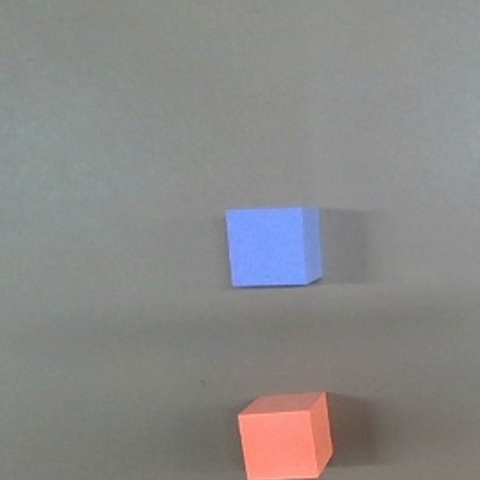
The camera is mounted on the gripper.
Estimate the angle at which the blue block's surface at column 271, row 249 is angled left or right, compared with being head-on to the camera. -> 18 degrees left
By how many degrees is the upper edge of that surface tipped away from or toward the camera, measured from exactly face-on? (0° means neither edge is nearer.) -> 5 degrees toward
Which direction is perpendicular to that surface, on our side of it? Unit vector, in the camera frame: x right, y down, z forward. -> (-0.34, 0.07, -0.94)
